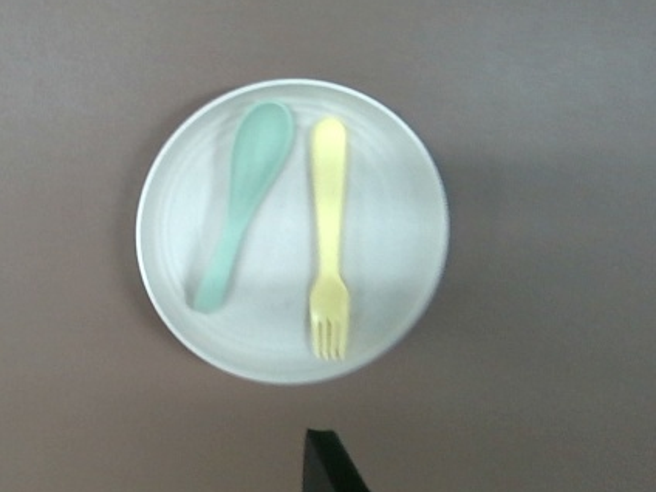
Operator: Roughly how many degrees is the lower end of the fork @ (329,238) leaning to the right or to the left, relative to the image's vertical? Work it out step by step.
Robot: Ends: lower (330,359); upper (327,118)
Result: 1 deg to the right
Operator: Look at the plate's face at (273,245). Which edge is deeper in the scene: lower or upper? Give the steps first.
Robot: Normal (right, down, forward): x=0.21, y=0.20, z=-0.95
Result: the lower edge
